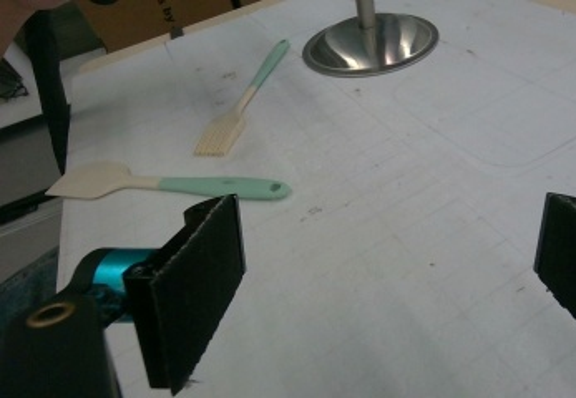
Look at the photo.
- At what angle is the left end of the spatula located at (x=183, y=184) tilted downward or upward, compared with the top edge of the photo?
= 4° up
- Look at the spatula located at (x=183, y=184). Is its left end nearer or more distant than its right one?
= more distant
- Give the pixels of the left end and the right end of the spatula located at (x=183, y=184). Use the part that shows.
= (x=47, y=174) and (x=289, y=191)
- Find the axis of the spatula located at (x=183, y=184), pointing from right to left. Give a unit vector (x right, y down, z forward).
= x=-0.88, y=-0.07, z=0.47
